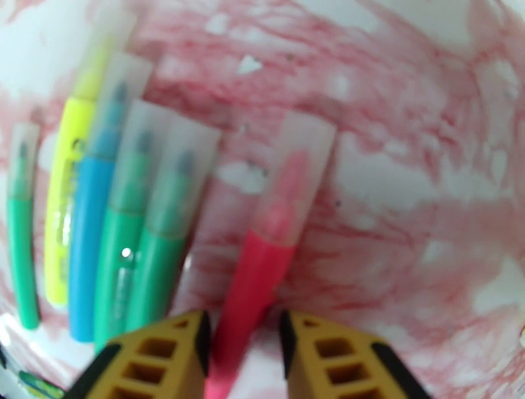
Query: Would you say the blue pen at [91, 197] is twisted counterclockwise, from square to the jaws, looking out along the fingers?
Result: No.
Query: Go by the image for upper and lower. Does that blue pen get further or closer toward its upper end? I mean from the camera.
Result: Closer.
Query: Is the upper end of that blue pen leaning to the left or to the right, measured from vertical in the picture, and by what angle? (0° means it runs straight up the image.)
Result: 10° to the right.
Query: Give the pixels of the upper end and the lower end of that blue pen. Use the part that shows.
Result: [133, 55] and [81, 341]
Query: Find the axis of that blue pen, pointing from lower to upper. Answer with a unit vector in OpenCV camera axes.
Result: [0.34, -0.93, -0.16]
